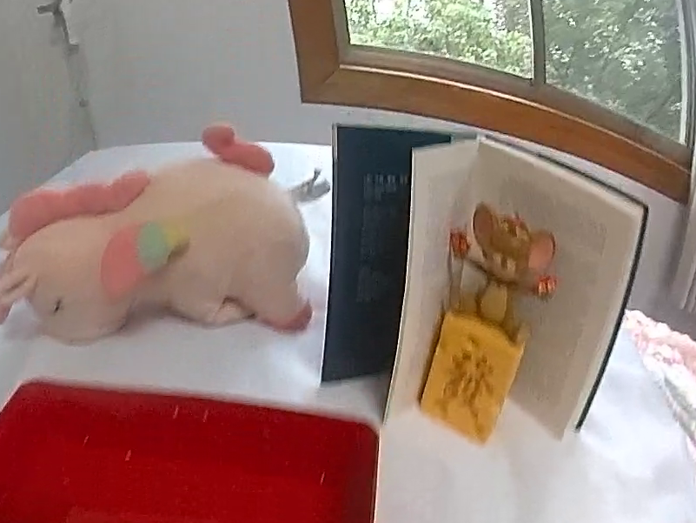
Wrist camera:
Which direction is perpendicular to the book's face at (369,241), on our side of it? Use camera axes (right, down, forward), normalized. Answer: x=0.38, y=0.40, z=-0.83
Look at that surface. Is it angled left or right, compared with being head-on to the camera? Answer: Right
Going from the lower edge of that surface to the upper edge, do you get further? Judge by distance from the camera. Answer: No
